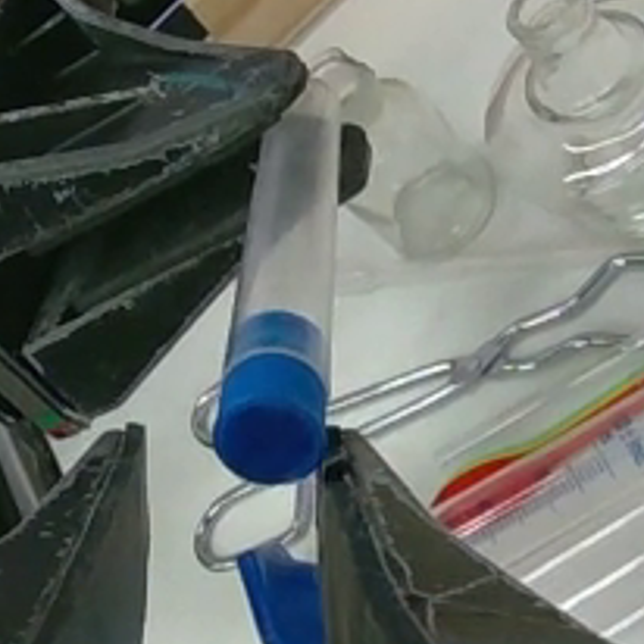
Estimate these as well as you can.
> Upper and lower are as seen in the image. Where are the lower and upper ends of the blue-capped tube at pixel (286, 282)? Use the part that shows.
(263, 483) and (310, 78)
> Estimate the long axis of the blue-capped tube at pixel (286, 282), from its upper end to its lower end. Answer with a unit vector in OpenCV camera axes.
(-0.04, 0.59, -0.80)
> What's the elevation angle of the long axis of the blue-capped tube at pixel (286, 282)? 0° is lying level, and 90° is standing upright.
20 degrees
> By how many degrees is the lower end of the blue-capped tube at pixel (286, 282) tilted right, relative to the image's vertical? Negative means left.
-7
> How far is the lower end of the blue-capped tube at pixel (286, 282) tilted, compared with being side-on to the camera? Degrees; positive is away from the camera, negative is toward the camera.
-57
